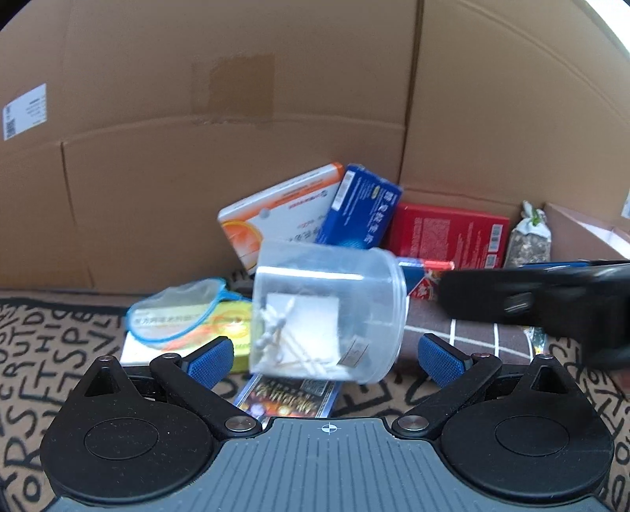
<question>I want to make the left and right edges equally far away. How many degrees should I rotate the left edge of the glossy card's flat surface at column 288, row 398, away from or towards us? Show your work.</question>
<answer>Normal (right, down, forward): [0.10, -0.87, -0.48]
Result: turn it 2° away from us</answer>
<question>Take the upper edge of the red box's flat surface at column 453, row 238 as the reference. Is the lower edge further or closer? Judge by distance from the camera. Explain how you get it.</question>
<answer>Normal (right, down, forward): [0.18, 0.30, -0.94]
Result: further</answer>
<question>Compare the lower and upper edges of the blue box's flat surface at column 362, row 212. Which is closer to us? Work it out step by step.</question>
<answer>Normal (right, down, forward): [0.38, 0.41, -0.83]
Result: the upper edge</answer>
